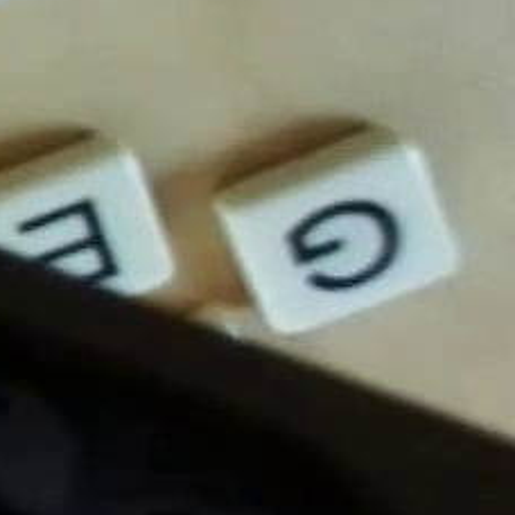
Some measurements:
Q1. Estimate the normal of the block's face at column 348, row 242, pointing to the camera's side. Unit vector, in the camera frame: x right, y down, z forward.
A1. x=0.43, y=0.53, z=-0.73

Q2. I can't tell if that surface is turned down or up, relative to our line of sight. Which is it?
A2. Down

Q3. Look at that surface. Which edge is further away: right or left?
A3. The right edge

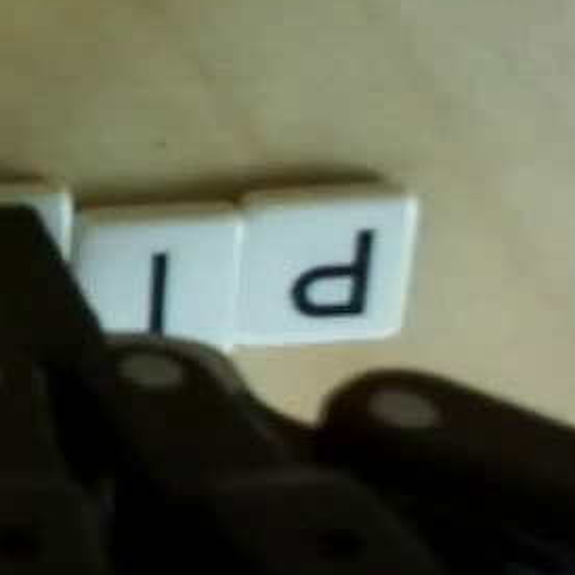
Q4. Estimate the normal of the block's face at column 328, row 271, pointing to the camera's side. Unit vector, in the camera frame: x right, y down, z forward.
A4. x=0.33, y=0.52, z=-0.79

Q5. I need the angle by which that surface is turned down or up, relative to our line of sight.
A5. Down by 33°

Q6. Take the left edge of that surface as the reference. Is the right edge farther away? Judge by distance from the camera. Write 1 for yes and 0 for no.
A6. 1

